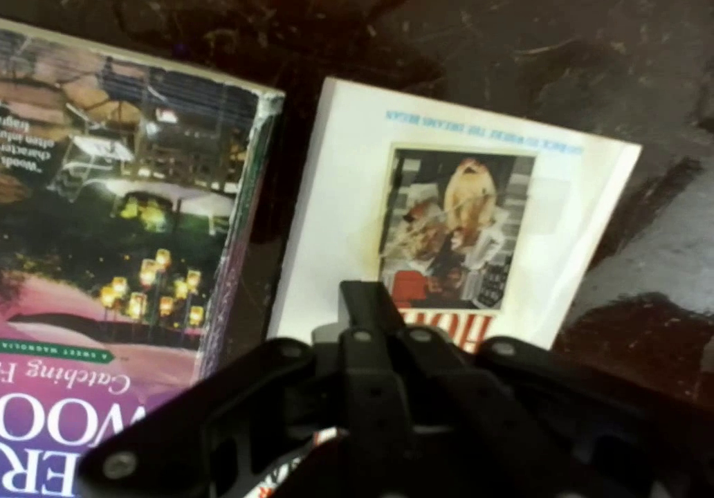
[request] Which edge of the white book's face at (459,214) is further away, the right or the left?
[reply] right
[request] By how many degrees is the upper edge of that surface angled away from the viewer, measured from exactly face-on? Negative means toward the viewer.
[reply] -19
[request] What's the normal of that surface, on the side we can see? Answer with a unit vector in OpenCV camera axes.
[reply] [0.27, 0.35, -0.90]
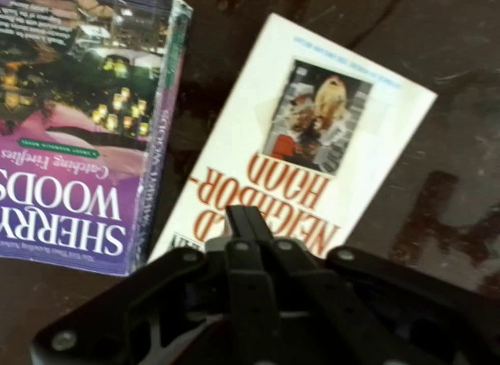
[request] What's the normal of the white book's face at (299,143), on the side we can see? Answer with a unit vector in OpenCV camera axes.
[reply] [0.14, 0.22, -0.97]
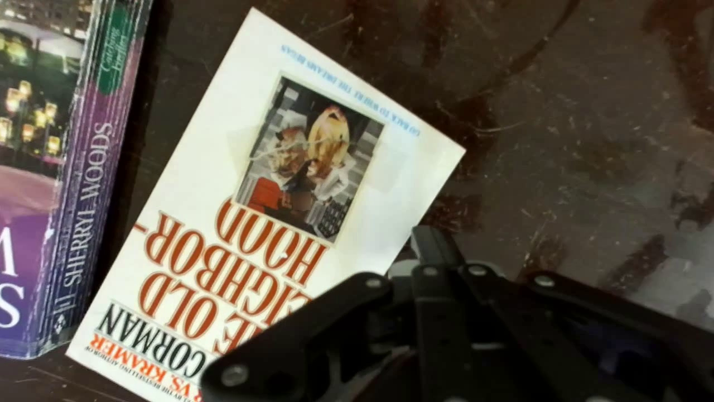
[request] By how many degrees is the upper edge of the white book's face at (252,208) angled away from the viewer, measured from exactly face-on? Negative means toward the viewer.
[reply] -10
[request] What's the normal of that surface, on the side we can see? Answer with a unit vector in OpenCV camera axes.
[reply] [0.03, 0.16, -0.99]
